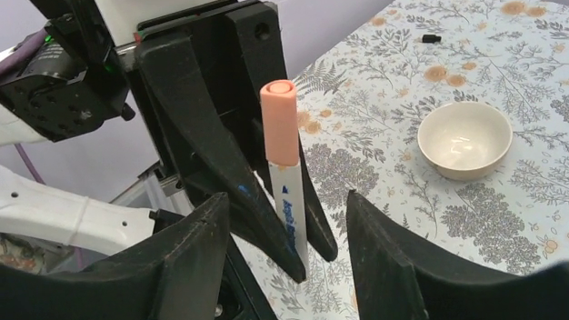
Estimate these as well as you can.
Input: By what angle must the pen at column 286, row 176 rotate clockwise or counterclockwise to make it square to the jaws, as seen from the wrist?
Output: turn it clockwise by 6°
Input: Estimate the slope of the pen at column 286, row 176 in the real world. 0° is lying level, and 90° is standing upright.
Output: 71°
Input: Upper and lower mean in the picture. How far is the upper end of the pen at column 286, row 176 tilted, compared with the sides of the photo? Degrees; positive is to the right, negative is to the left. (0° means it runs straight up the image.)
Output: -9
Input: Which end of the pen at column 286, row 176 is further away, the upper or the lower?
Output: the lower end
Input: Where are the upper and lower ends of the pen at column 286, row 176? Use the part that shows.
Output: column 271, row 81 and column 302, row 274
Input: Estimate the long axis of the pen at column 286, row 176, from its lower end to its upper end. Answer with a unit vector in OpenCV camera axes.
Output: [-0.11, -0.72, -0.68]
